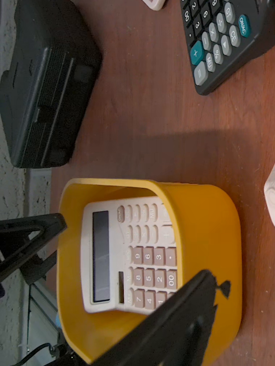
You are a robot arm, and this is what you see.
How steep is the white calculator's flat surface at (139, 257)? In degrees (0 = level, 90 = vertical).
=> 6°
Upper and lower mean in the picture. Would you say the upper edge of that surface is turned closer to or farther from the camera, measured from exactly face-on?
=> Closer to the camera
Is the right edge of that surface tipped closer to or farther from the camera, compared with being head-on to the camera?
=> Closer to the camera
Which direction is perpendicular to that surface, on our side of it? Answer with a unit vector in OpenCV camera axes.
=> x=-0.87, y=0.08, z=-0.48
